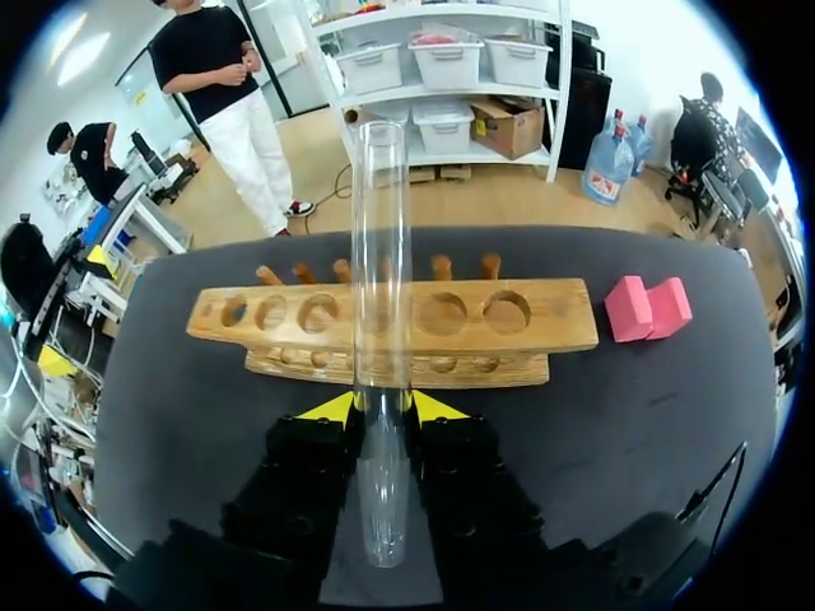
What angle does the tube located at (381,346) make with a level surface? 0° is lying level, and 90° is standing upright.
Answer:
20 deg.
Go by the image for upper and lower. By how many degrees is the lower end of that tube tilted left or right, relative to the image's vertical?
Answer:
Right by 1 deg.
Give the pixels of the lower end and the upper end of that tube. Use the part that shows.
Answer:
(389,567) and (379,121)
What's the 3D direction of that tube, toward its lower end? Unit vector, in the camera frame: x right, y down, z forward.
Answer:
[0.03, 0.99, -0.13]
